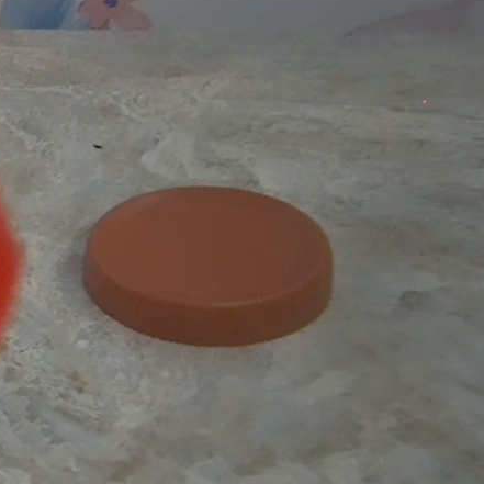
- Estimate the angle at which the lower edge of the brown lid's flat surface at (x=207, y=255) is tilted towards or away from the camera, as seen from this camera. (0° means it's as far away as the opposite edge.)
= 48° towards.
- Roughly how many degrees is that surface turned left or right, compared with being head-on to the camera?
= 6° right.
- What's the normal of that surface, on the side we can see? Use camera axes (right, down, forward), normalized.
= [0.08, -0.75, -0.66]
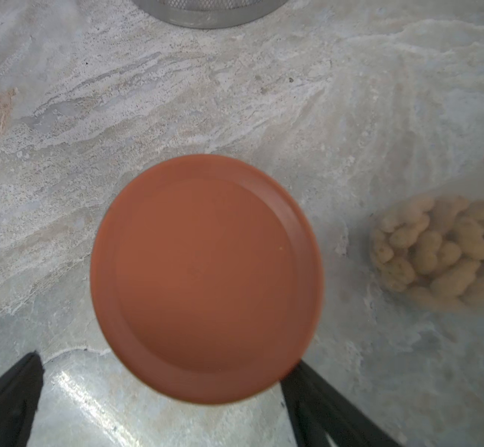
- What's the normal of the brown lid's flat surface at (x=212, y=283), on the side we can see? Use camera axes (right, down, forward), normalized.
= [0.22, -0.22, -0.95]
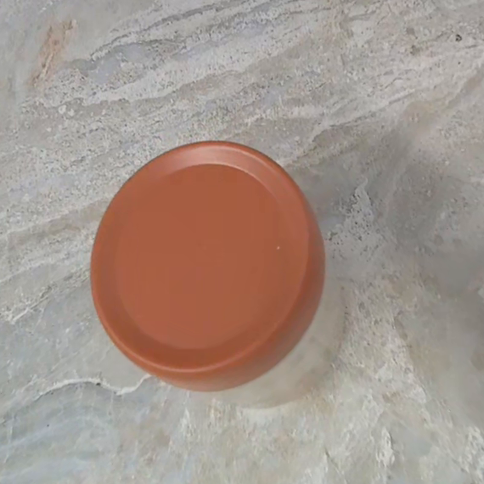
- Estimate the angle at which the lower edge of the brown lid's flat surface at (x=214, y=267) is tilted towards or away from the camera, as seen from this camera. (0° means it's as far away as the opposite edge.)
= 18° towards.
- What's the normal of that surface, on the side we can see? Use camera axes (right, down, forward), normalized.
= [-0.22, -0.34, -0.91]
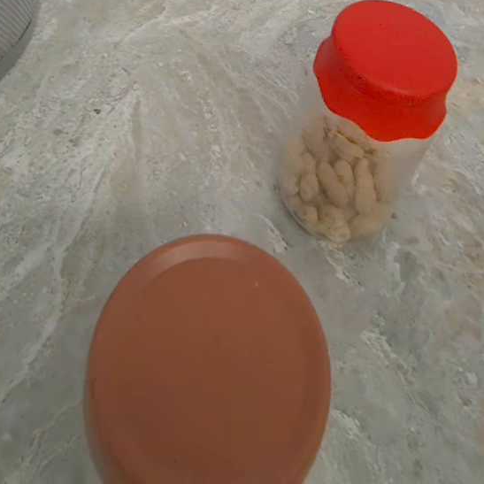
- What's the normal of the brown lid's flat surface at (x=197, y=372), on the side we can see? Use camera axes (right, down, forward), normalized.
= [0.18, -0.47, -0.86]
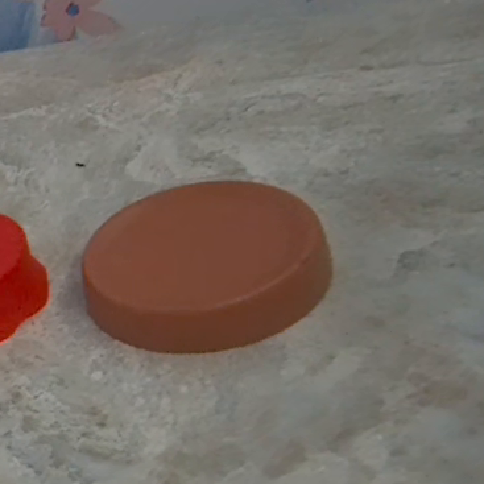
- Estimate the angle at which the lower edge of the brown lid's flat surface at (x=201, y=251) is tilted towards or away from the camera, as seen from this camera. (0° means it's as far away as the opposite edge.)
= 48° towards.
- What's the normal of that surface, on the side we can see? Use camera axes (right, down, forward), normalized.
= [-0.13, -0.74, -0.66]
